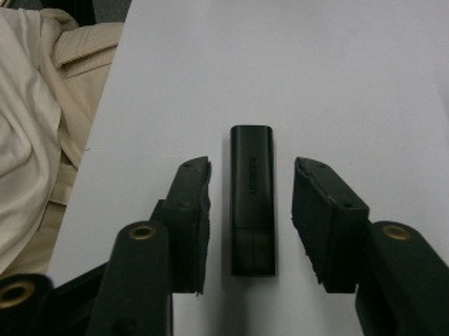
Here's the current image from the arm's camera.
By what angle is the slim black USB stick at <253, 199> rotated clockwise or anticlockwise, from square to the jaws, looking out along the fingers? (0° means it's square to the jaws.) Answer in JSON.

{"direction": "none", "degrees": 0}

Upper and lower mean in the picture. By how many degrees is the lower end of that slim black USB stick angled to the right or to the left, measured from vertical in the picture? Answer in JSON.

{"direction": "right", "degrees": 2}

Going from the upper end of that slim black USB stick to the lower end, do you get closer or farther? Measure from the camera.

closer

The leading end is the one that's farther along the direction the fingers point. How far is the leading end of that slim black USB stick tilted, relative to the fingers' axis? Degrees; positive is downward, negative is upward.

-48

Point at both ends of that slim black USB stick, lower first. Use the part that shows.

<255, 277> and <250, 125>

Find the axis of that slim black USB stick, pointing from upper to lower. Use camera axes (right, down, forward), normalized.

(-0.01, 0.91, -0.41)

